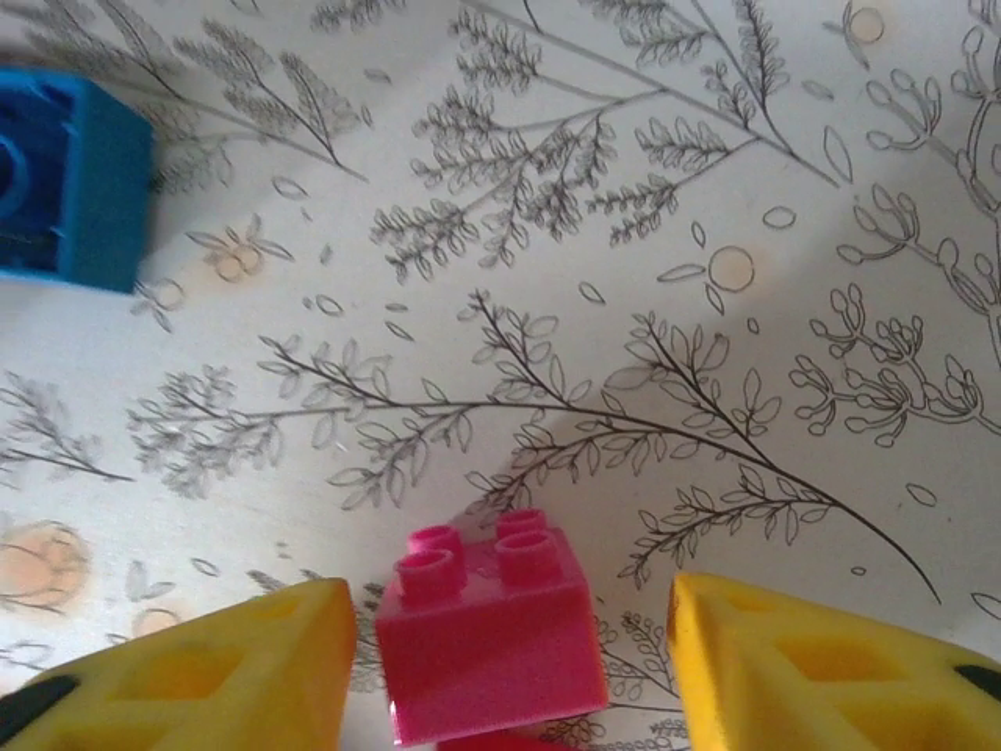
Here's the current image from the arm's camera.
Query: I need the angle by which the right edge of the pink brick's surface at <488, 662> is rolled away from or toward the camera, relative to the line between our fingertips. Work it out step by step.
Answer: Normal (right, down, forward): [0.01, 0.04, -1.00]
Line between the fingertips: [1.00, -0.02, -0.01]
Result: 1 deg away from the camera
